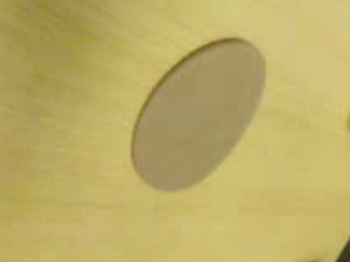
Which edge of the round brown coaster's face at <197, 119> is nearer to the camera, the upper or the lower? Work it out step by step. Normal (right, down, forward): (0.64, 0.46, -0.62)
Result: The upper edge.
